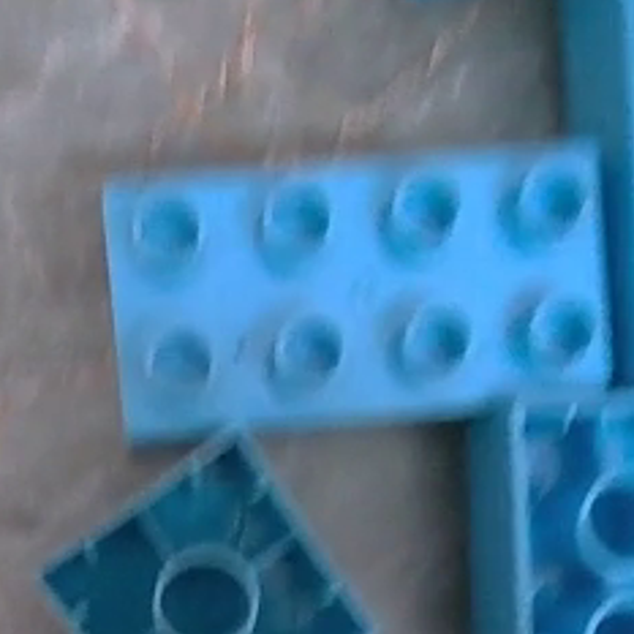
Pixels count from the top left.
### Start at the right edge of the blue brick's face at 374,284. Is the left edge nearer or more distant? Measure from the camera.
nearer

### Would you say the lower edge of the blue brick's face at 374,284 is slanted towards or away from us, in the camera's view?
towards

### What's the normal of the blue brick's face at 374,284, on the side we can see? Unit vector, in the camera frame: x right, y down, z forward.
x=0.17, y=-0.22, z=-0.96

